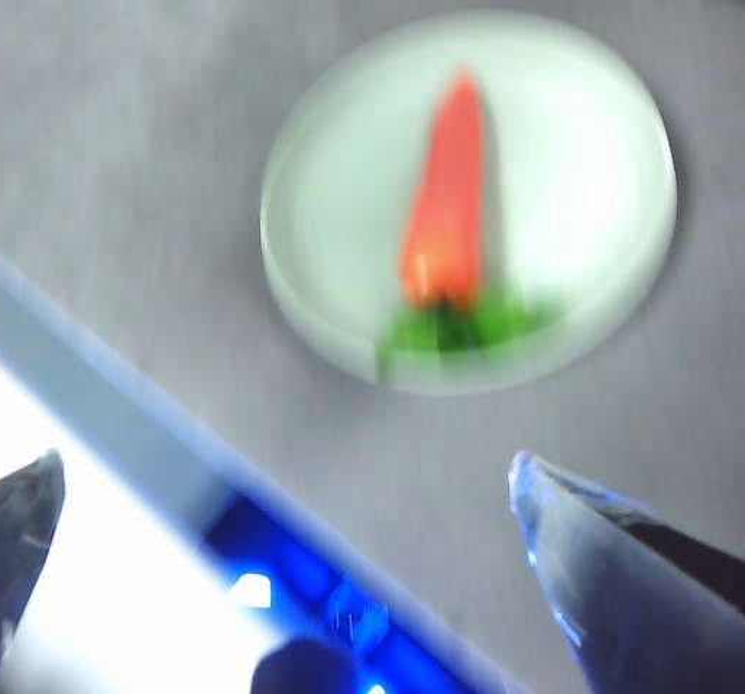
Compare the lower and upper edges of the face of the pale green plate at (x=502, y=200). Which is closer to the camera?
lower

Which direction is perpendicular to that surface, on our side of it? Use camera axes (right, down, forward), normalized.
(-0.22, -0.27, -0.94)

